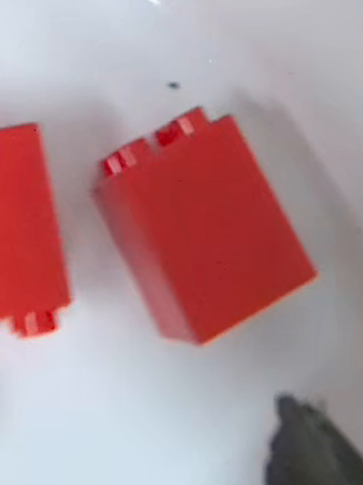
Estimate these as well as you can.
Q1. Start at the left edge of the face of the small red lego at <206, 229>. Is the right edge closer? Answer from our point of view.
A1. No

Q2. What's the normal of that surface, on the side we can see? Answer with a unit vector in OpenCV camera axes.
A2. x=0.25, y=-0.05, z=-0.97

